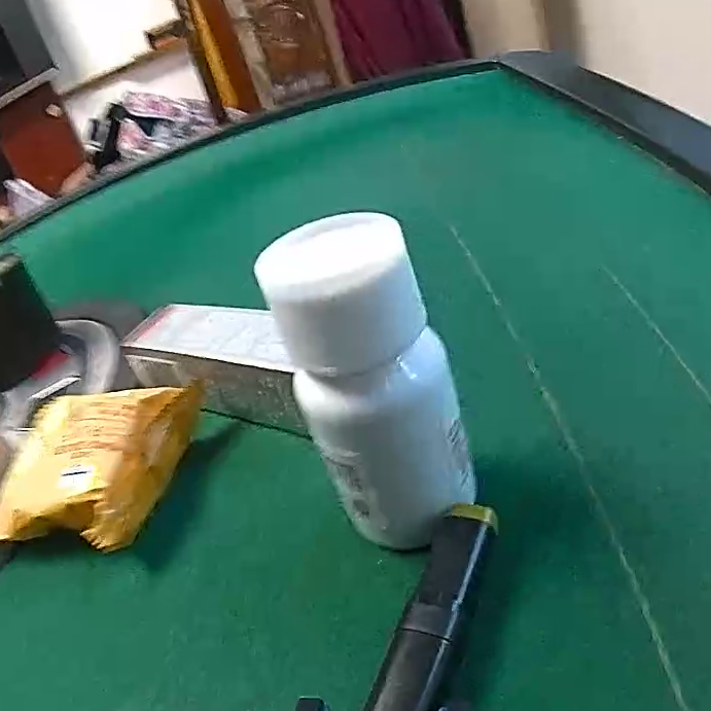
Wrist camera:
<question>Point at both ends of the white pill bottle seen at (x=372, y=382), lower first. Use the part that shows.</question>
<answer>(x=427, y=546) and (x=314, y=220)</answer>
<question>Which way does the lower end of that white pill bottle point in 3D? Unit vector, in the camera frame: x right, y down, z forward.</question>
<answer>x=0.30, y=0.85, z=0.43</answer>
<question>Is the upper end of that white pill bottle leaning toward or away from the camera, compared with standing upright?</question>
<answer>away</answer>
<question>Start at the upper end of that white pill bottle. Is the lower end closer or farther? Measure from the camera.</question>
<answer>farther</answer>
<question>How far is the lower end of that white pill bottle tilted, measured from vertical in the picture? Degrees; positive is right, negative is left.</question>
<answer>19</answer>
